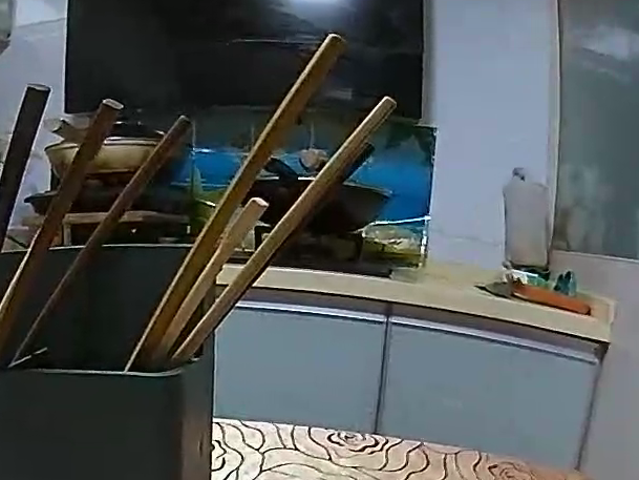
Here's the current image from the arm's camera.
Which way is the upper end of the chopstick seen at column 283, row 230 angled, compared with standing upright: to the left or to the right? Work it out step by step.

Ends: upper column 395, row 101; lower column 176, row 367
Axis, lower to upper (right, down, forward): x=0.62, y=-0.78, z=0.10
Up: x=0.07, y=-1.00, z=-0.01
Result: to the right

